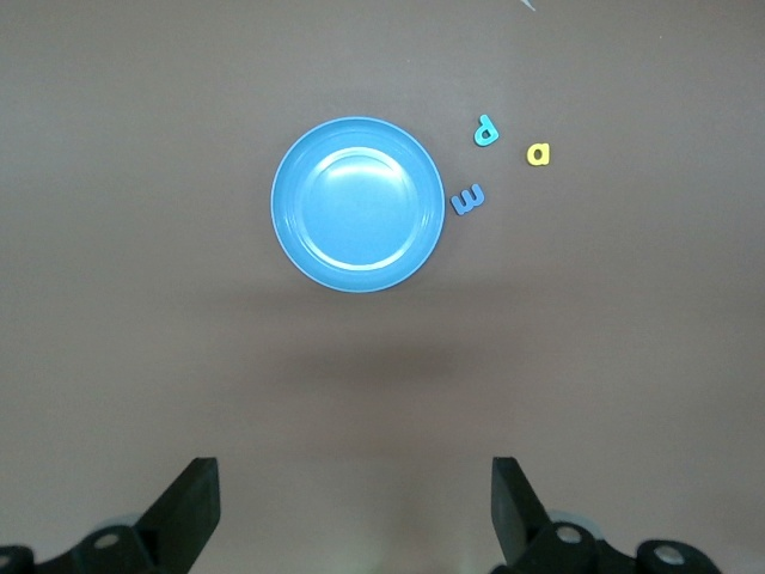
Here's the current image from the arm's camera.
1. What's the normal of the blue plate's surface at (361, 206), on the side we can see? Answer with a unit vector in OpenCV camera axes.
(0.00, 0.19, -0.98)
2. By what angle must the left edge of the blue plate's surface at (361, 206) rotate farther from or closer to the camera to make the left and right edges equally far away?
Turn it 3 deg closer to the camera.
